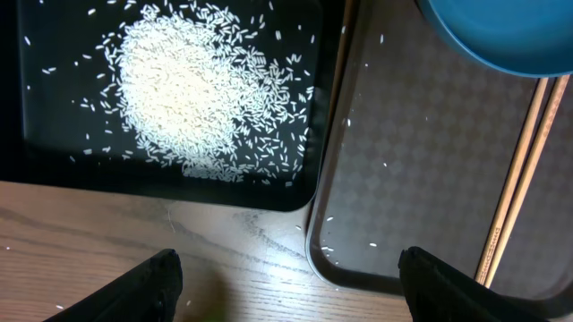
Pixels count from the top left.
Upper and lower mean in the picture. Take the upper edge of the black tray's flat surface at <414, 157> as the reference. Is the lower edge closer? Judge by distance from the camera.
no
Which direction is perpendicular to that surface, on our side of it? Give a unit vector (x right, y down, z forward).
x=0.03, y=0.20, z=-0.98
